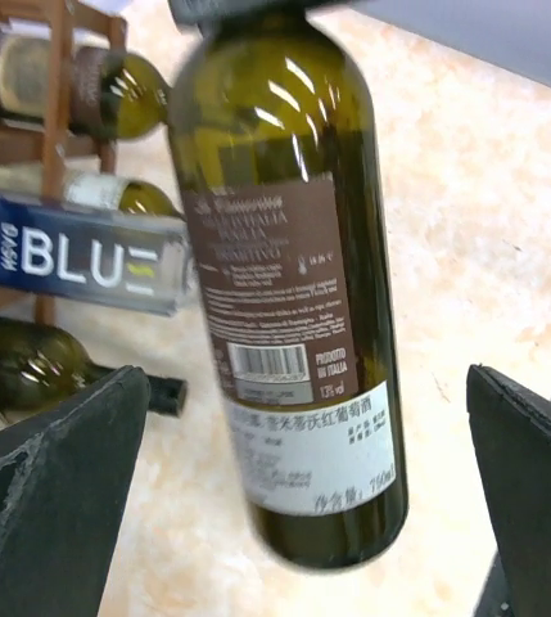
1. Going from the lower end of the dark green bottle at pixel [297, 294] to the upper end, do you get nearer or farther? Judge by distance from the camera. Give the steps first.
Ends: upper [255, 12]; lower [337, 568]
Axis, lower to upper (right, down, forward): x=-0.15, y=-0.96, z=-0.25
Result: Nearer.
